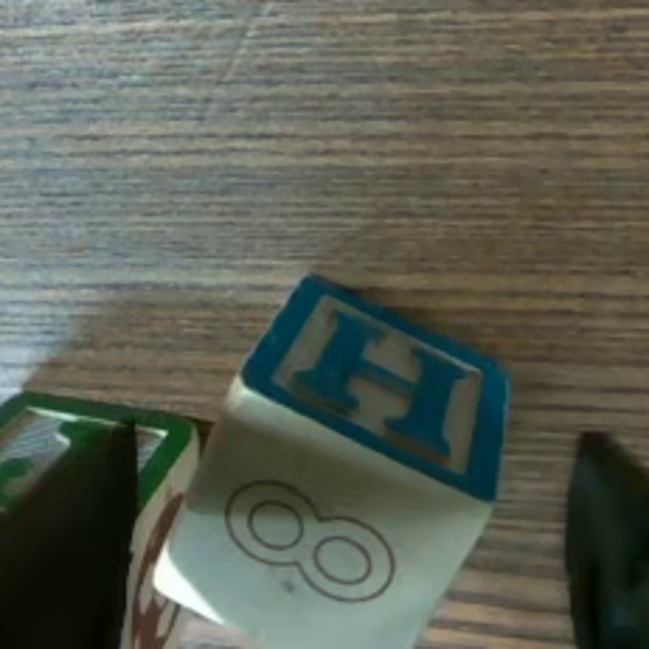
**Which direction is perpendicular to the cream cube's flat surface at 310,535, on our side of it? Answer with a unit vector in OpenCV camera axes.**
x=-0.14, y=0.34, z=-0.93

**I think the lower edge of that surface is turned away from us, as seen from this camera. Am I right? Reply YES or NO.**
YES

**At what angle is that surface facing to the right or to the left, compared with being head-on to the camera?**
10 degrees to the left

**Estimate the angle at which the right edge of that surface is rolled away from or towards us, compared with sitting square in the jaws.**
6 degrees towards us

